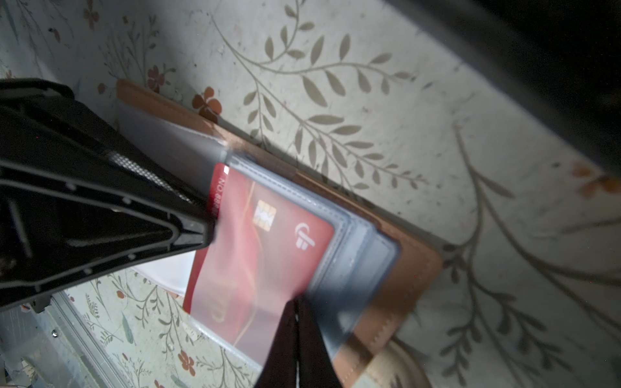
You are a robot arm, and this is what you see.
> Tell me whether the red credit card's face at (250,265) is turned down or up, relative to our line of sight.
Down
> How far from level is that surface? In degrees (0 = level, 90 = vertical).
5 degrees
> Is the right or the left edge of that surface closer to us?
The right edge
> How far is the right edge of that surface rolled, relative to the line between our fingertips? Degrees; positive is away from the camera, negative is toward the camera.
-19
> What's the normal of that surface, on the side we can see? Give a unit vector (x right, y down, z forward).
x=-0.29, y=0.21, z=-0.93
